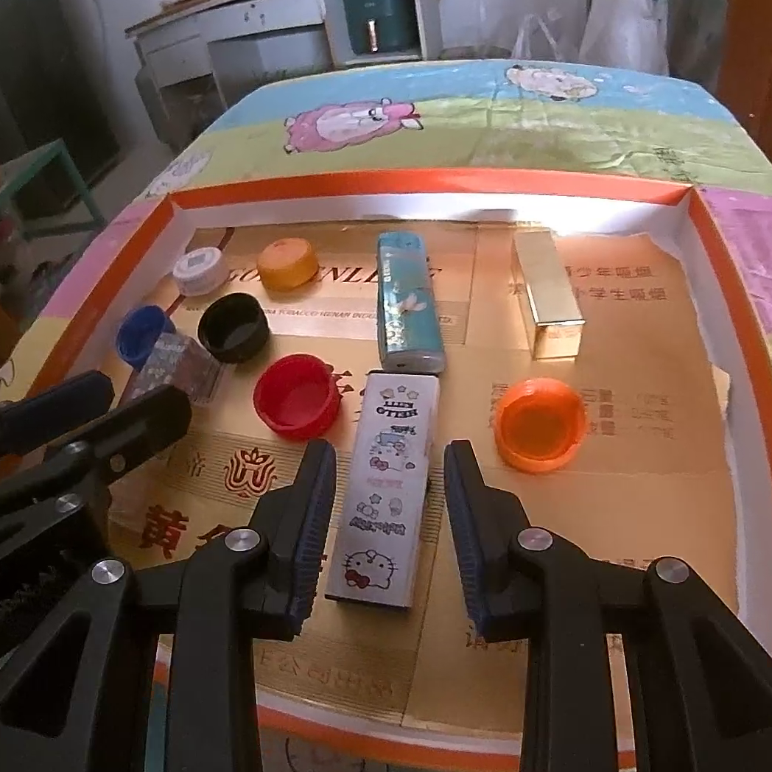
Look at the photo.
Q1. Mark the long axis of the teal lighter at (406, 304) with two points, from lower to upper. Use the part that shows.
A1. (412, 377) and (399, 230)

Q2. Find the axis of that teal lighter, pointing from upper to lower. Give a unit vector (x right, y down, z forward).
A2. x=0.03, y=0.77, z=-0.63

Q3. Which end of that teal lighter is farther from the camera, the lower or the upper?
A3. upper

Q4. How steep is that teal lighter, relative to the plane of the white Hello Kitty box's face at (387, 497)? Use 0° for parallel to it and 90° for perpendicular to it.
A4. 9 deg

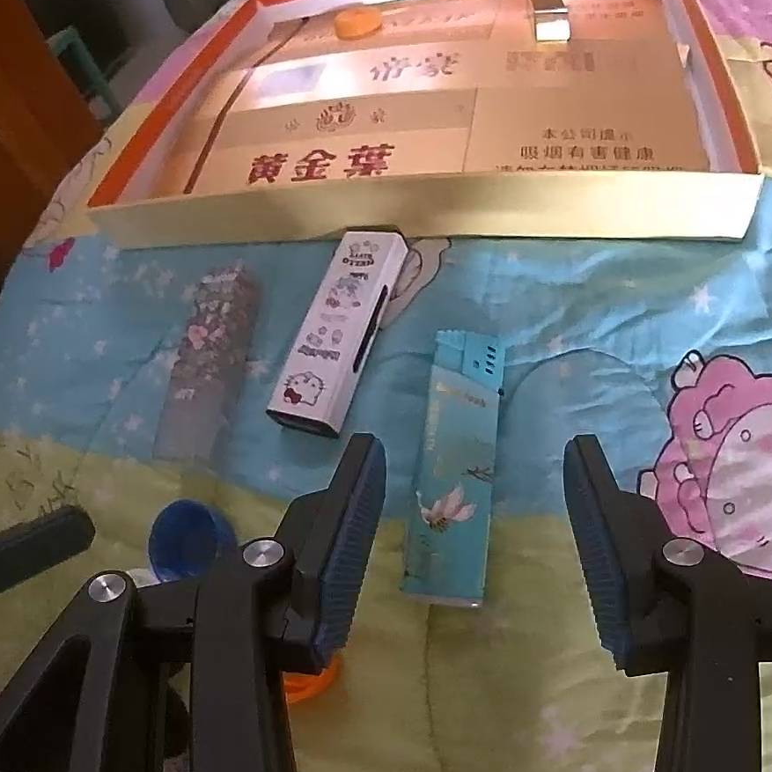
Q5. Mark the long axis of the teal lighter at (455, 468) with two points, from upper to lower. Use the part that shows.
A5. (473, 332) and (437, 603)

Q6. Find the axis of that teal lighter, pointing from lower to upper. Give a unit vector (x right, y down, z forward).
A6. x=0.19, y=-0.88, z=0.43

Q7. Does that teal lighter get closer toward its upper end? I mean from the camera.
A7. no

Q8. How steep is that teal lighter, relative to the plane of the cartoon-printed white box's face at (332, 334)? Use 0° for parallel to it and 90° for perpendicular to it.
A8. 3 deg

